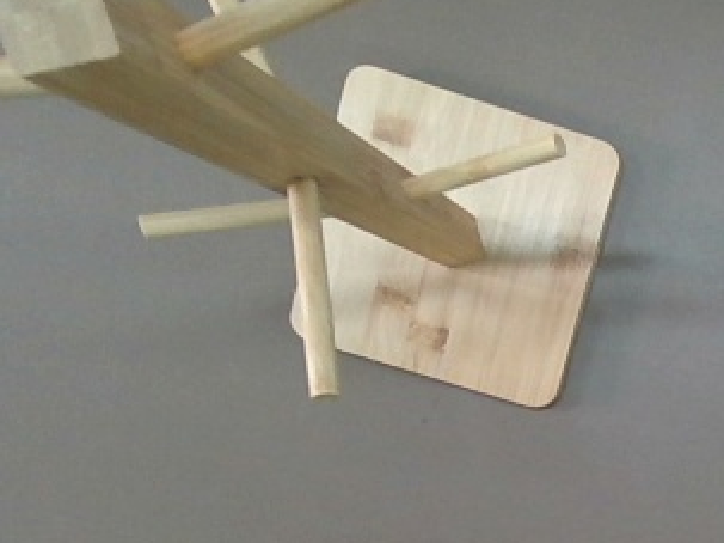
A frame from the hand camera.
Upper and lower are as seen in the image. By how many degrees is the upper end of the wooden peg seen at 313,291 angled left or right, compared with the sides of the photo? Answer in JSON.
{"direction": "left", "degrees": 7}
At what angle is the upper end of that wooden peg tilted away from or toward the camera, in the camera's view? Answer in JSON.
{"direction": "away", "degrees": 28}
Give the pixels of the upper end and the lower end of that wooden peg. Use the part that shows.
301,180 and 326,397
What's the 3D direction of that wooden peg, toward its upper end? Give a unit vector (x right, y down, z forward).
(-0.06, -0.87, 0.49)
